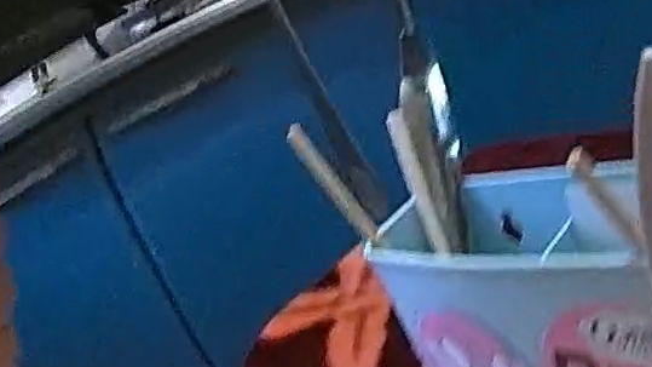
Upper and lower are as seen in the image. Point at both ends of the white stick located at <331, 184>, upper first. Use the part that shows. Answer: <288, 128> and <375, 239>
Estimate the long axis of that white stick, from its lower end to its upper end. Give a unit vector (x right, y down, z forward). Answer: x=-0.64, y=-0.77, z=0.00
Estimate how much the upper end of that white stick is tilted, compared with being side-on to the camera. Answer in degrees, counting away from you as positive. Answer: 0
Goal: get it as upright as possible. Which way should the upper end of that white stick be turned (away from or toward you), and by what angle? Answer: Turn it toward me by 17°
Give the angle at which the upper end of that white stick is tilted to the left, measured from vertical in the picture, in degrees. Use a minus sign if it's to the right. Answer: 38
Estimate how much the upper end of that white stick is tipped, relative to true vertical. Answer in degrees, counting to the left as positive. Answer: 15
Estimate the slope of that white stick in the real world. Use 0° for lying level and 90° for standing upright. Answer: 68°
